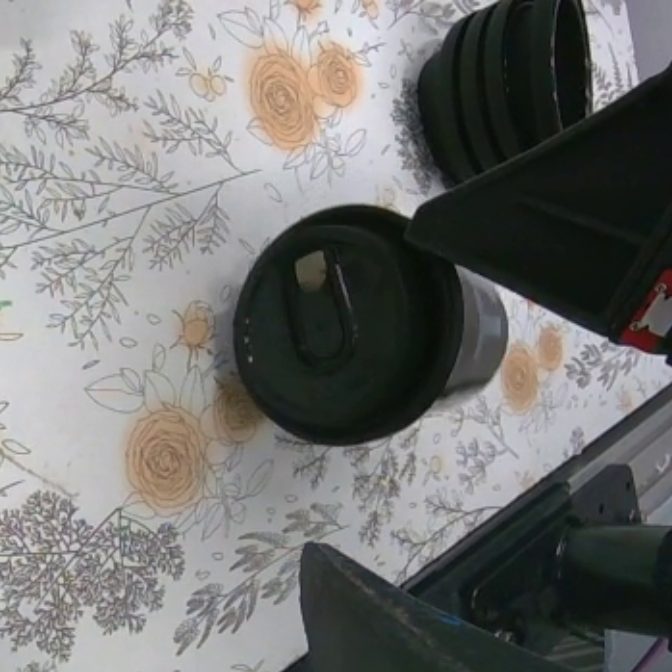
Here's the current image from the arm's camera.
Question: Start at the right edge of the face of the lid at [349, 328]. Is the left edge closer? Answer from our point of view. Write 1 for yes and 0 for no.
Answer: 0

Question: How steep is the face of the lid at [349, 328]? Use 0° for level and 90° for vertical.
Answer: 63 degrees

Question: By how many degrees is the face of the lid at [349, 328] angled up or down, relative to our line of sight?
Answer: Down by 4 degrees

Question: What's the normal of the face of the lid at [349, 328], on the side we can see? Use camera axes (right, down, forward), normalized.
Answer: [-0.22, 0.08, -0.97]

